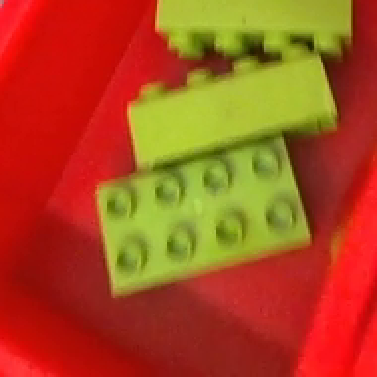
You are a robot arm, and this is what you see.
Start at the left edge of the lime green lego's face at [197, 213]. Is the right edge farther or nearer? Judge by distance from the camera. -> Nearer
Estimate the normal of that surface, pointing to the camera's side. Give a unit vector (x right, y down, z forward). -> (-0.21, -0.01, -0.98)
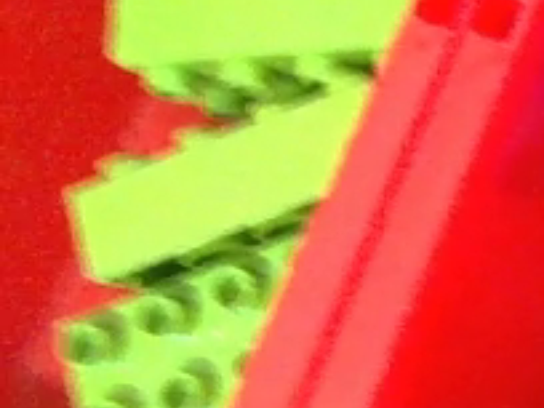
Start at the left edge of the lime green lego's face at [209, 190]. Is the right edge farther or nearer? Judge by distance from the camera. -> Nearer
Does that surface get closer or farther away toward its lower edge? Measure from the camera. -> Closer
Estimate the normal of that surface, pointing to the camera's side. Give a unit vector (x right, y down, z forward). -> (-0.53, -0.14, -0.83)
